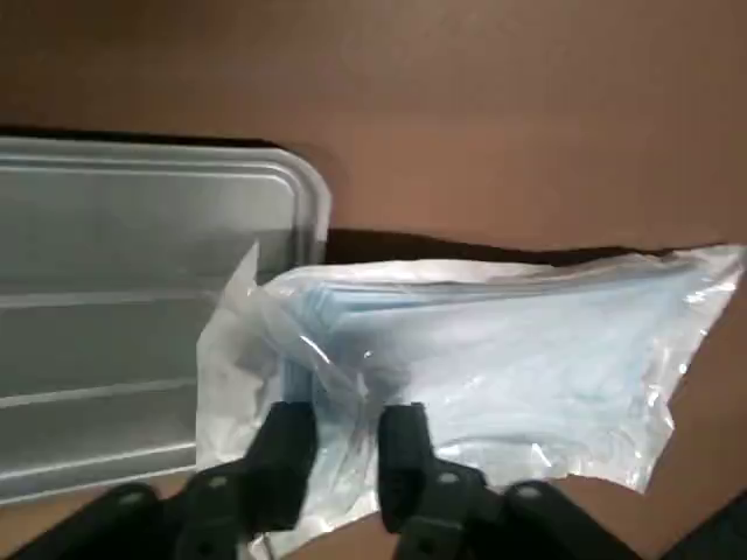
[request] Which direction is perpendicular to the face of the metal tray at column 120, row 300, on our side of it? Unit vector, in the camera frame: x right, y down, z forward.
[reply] [0.28, 0.59, -0.76]
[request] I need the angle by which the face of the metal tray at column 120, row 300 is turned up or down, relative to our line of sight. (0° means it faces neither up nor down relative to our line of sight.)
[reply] Down by 39 degrees
